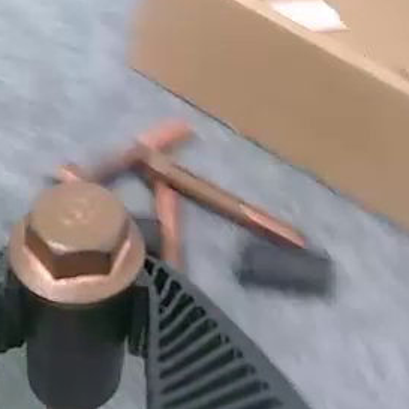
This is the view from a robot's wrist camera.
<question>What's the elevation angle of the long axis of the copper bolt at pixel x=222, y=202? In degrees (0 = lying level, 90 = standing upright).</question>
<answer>6°</answer>
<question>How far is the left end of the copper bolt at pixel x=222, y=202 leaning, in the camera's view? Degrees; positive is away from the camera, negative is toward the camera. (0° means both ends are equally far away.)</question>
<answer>-8</answer>
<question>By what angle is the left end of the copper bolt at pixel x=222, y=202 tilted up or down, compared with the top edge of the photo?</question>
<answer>28° up</answer>
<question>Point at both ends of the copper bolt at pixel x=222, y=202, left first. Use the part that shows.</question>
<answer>x=143, y=160 and x=306, y=245</answer>
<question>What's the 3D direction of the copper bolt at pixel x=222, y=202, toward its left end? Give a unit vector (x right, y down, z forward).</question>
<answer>x=-0.88, y=-0.46, z=-0.11</answer>
